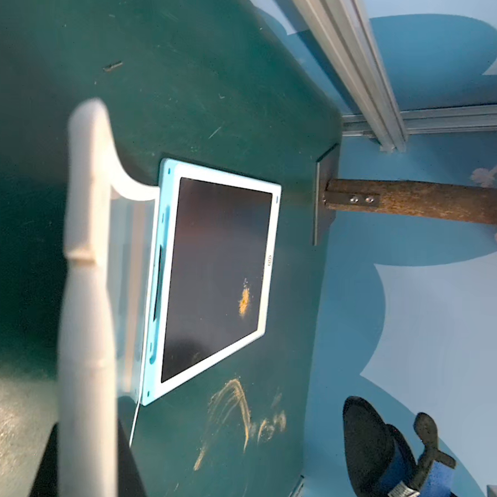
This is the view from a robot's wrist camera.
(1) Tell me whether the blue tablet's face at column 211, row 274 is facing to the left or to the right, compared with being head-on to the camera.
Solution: Right
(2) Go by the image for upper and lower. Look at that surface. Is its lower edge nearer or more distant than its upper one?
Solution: More distant
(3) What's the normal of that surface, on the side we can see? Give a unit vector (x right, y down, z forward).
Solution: [0.92, 0.17, -0.34]
